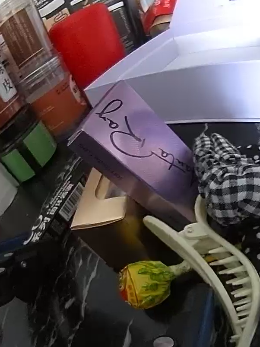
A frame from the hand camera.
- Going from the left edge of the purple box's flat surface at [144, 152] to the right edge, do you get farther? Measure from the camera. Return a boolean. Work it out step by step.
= Normal (right, down, forward): [0.59, -0.38, -0.71]
Result: True
